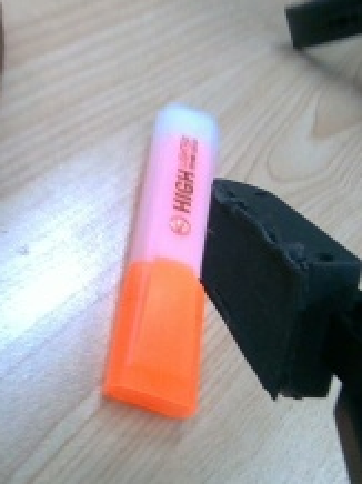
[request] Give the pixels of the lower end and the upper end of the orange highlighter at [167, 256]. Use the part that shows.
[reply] [144, 410] and [188, 105]
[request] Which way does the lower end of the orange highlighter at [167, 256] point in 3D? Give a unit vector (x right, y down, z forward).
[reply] x=-0.10, y=0.78, z=-0.62
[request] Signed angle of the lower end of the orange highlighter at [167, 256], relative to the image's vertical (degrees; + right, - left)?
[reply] -8
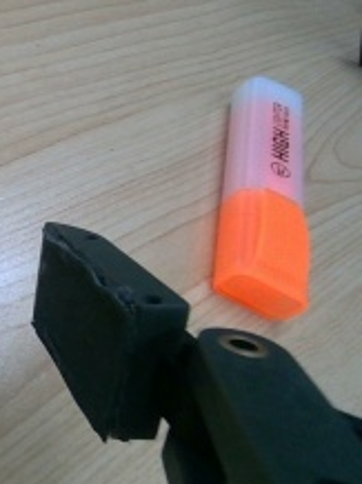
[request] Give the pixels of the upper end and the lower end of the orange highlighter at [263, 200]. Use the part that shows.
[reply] [268, 75] and [258, 317]
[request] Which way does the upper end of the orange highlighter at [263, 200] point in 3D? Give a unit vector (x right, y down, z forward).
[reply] x=0.09, y=-0.69, z=0.72
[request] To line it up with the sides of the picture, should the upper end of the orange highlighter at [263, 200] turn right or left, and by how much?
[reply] turn it 2° left
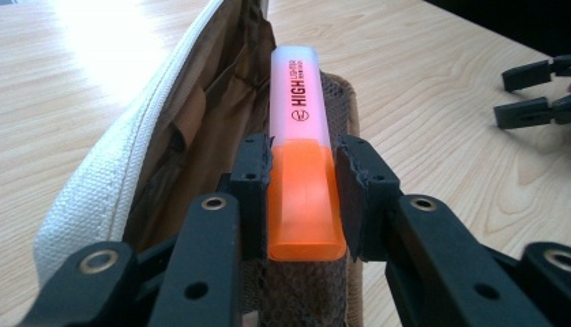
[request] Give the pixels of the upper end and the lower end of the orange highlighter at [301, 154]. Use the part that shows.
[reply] [296, 45] and [307, 261]
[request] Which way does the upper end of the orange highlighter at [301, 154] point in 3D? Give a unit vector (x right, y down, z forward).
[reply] x=-0.01, y=-0.80, z=0.60
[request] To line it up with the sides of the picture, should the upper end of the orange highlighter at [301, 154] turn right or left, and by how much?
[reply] turn it 3° right
